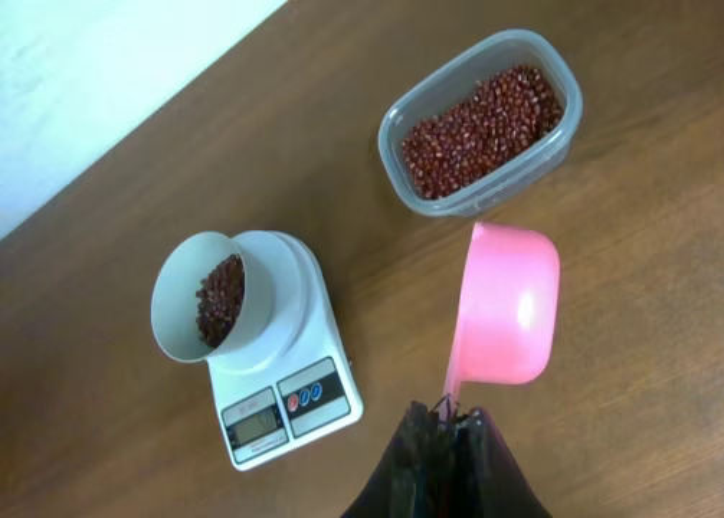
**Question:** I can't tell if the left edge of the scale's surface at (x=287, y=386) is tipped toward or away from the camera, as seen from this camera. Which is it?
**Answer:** away from the camera

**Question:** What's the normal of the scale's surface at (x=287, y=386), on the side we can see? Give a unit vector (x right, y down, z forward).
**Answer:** x=-0.51, y=-0.10, z=-0.86

